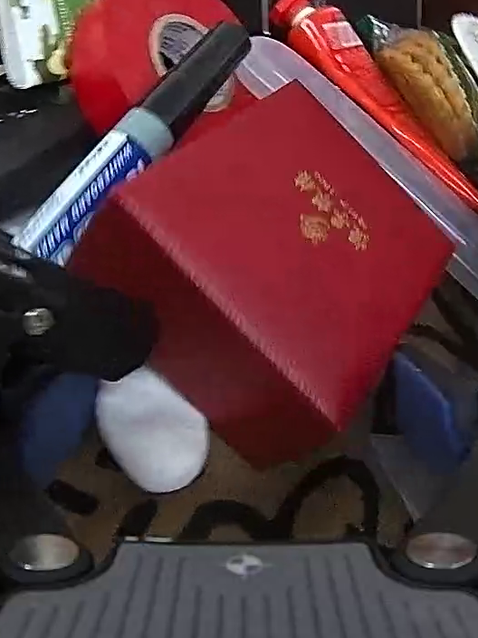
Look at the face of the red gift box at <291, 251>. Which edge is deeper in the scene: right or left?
Right.
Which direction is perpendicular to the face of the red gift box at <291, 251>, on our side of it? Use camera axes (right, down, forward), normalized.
(0.47, -0.44, -0.77)
